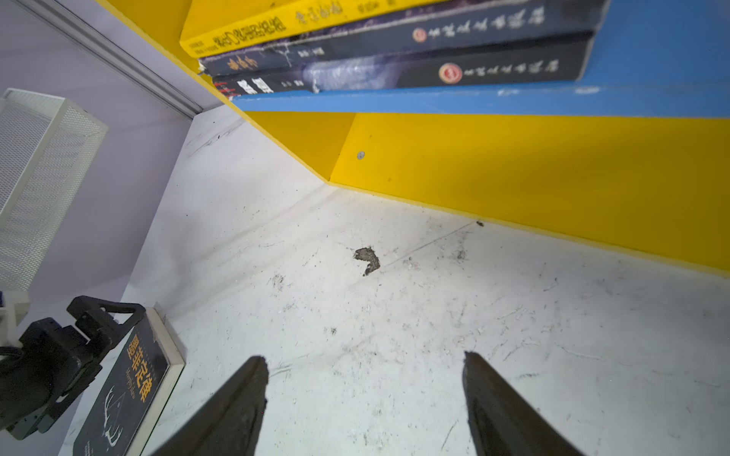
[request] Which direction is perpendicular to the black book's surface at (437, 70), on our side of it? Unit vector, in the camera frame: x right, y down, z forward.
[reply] [-0.43, 0.87, -0.26]
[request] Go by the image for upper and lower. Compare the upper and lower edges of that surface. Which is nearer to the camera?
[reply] Upper
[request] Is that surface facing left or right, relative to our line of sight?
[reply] Left
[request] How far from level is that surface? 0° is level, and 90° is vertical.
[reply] 82°
